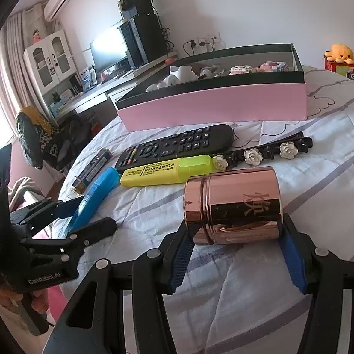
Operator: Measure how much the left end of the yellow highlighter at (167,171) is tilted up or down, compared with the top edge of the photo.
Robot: Down by 10°
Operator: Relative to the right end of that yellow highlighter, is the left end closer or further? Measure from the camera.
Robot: Further
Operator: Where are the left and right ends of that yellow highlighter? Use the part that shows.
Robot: (119,180) and (216,163)
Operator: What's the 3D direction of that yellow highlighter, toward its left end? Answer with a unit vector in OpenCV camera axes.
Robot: [-0.89, 0.15, 0.44]
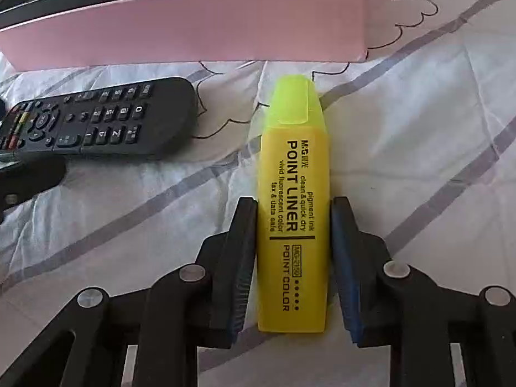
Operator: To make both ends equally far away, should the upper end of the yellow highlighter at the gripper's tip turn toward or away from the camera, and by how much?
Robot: Turn it toward the camera by 19°
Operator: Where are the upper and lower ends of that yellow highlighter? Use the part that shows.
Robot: (296,75) and (289,332)
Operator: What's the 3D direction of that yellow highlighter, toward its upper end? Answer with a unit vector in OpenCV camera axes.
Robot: [0.07, -0.95, 0.31]
